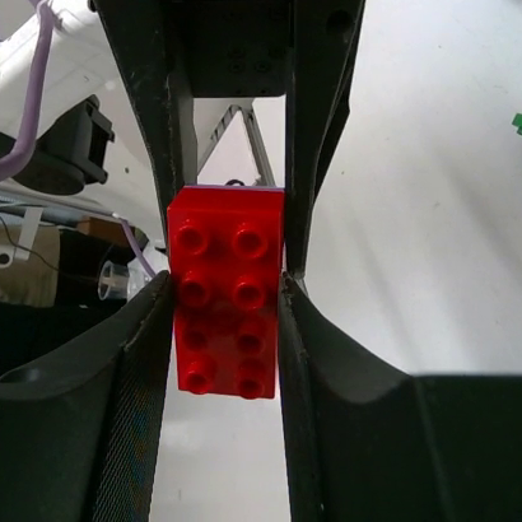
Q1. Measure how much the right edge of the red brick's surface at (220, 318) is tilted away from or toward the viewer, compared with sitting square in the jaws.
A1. 4 degrees toward

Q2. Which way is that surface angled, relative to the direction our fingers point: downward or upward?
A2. up

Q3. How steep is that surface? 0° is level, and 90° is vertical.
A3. 66 degrees

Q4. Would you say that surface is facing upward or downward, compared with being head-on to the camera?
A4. down

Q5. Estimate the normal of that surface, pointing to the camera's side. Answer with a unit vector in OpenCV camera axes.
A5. (-0.05, 0.43, -0.90)

